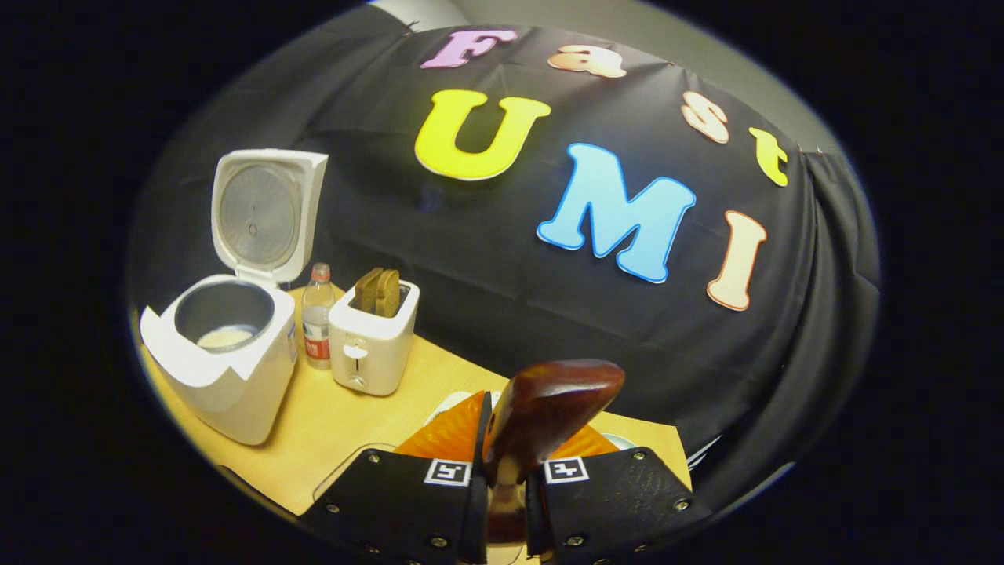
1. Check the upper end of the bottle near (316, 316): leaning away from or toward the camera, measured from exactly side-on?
toward the camera
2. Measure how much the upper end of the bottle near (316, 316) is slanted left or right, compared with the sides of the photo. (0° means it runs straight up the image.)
right by 3 deg
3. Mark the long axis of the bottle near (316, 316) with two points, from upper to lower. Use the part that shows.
(322, 263) and (317, 369)
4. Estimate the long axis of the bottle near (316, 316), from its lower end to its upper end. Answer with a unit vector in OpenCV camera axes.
(0.28, -0.95, -0.13)
